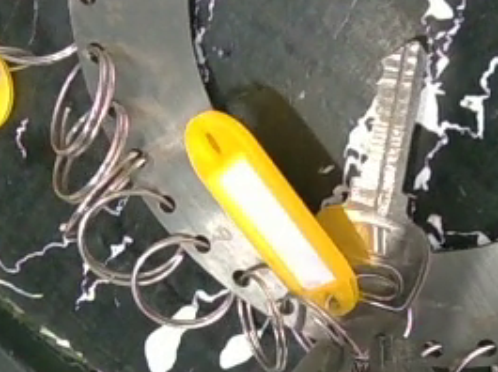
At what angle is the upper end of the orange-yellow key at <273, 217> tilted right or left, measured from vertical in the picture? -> Left by 39°.
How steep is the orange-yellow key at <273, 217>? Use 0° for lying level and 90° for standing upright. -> 0°.
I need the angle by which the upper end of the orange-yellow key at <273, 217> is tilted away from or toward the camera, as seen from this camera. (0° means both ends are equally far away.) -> Toward by 6°.
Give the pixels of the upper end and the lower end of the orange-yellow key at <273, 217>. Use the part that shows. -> <194, 118> and <349, 311>
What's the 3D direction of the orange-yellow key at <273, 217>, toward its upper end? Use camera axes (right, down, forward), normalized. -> x=-0.62, y=-0.78, z=-0.05
